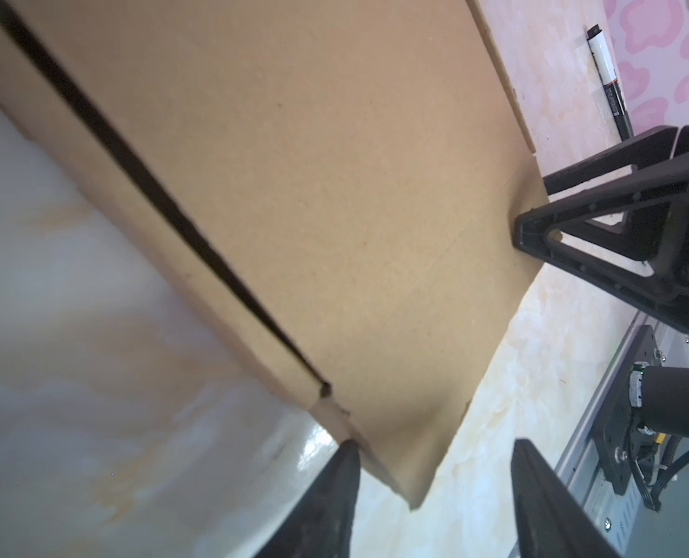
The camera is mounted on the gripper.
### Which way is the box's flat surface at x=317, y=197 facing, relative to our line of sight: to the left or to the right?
to the right

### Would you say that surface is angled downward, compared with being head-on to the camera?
no

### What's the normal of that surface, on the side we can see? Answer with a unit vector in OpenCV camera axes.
x=0.46, y=-0.09, z=-0.88

